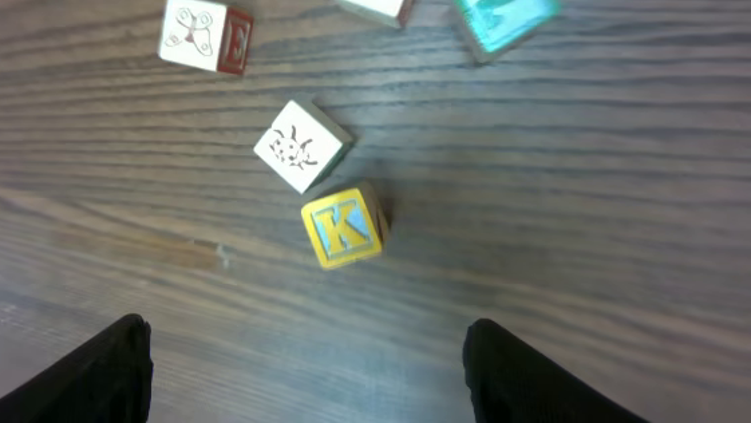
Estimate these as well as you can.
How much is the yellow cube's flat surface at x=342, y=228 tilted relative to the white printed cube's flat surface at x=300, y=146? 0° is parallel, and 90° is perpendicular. 2 degrees
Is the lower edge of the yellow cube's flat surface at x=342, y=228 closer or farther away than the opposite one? farther away
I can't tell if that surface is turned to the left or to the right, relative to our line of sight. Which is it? left
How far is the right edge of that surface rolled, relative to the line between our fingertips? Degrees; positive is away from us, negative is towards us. -16
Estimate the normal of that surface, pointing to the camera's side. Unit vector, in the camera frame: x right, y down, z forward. [-0.16, 0.25, -0.95]
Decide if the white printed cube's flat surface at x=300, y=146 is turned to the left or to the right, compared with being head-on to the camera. left
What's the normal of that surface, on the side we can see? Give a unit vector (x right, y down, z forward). [-0.16, 0.21, -0.96]
